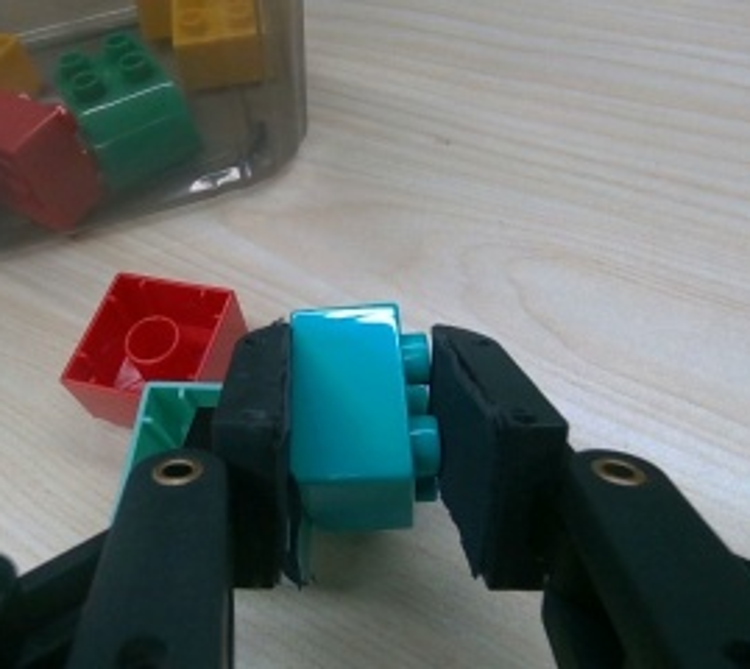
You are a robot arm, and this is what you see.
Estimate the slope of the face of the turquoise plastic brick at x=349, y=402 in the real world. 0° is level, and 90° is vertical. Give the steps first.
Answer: Normal (right, down, forward): (0.00, -0.51, -0.86)
Up: (-0.02, -0.54, -0.84)
Result: 3°.
